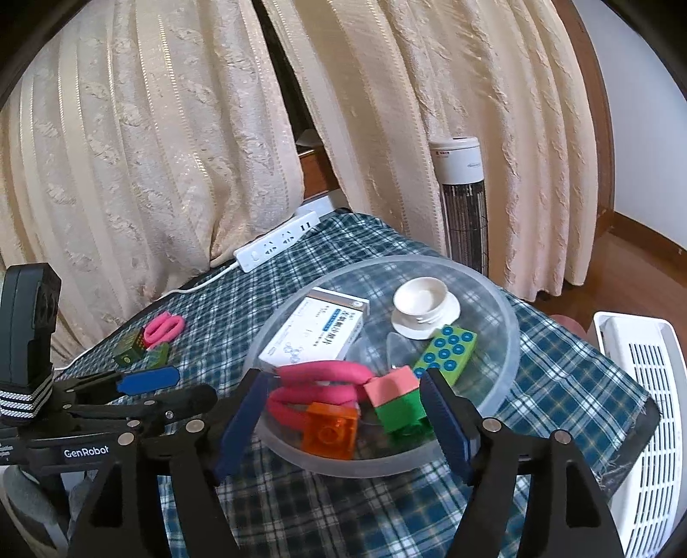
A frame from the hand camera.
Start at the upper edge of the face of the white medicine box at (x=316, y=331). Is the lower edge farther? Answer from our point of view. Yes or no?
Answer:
No
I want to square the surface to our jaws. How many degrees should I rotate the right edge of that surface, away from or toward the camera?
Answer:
Turn it away from the camera by 5 deg
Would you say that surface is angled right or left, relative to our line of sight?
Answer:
Left
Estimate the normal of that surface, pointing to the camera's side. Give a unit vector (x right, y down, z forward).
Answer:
x=-0.09, y=-0.78, z=-0.62
